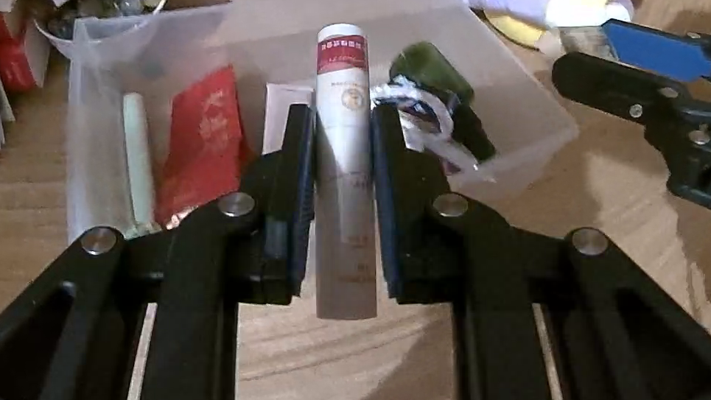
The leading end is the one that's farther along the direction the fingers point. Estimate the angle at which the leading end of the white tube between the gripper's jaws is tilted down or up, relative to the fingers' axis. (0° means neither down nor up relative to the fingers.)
48° up
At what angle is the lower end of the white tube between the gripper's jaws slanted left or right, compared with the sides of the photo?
1° right
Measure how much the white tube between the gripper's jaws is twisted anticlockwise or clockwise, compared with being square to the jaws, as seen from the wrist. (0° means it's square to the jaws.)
1° anticlockwise
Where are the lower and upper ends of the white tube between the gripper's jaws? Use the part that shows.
x=348, y=320 and x=342, y=23
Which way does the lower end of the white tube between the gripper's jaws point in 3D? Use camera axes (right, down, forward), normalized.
x=0.03, y=1.00, z=-0.03
